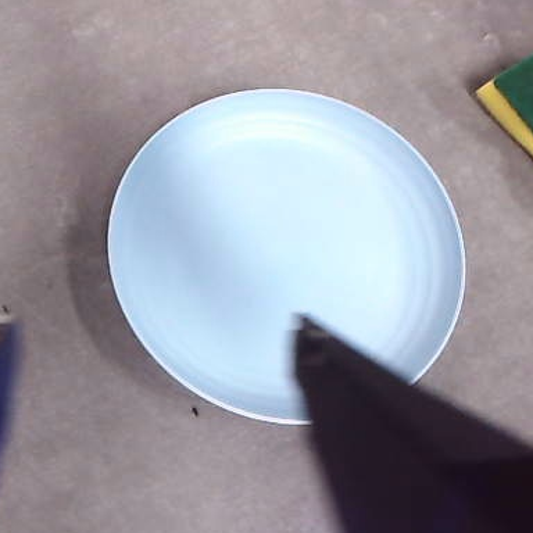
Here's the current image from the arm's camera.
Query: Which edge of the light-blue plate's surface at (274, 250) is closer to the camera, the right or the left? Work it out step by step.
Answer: Normal (right, down, forward): (0.13, -0.31, -0.94)
Result: Left
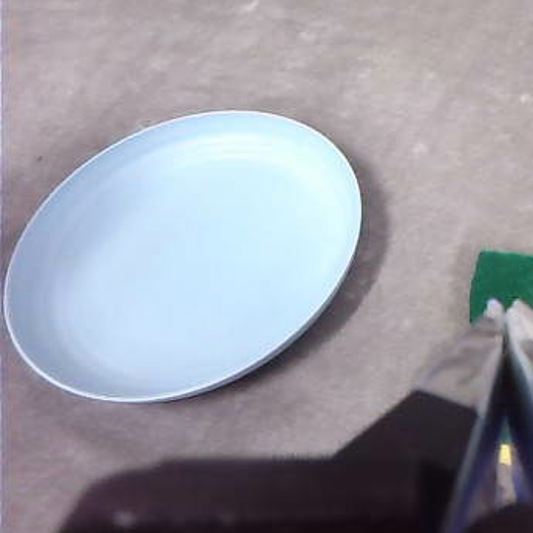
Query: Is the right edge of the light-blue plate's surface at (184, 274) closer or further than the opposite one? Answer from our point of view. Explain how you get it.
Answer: Normal (right, down, forward): (-0.30, -0.53, -0.79)
Result: Closer
